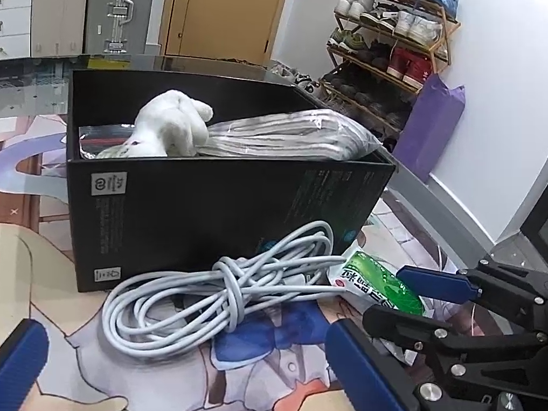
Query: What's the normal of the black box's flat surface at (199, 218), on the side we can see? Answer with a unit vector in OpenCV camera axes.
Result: [0.46, 0.62, -0.64]
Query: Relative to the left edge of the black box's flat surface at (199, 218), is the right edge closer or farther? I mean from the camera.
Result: Farther
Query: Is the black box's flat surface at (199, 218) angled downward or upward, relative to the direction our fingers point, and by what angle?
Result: 28 degrees down
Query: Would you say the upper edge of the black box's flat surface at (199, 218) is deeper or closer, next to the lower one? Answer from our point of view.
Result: Closer
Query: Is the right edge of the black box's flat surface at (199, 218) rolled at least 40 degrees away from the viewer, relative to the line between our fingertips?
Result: No
